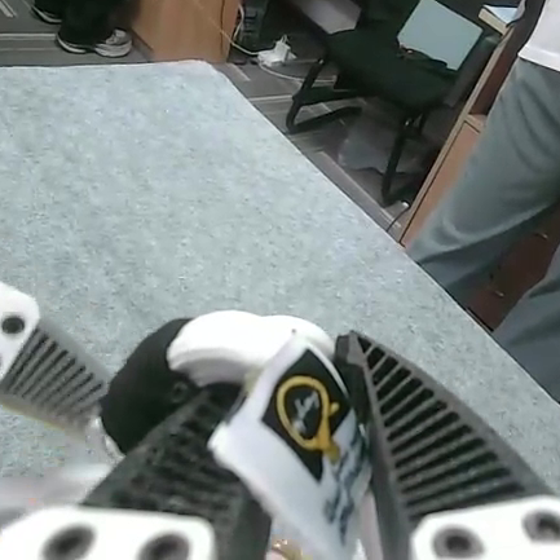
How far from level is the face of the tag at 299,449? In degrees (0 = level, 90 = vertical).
33 degrees
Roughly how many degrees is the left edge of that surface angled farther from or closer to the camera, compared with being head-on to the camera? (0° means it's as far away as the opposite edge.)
Closer to the camera by 48 degrees
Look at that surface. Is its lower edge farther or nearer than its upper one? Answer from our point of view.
Nearer
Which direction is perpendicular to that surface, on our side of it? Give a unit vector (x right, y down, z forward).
(0.72, -0.34, -0.61)
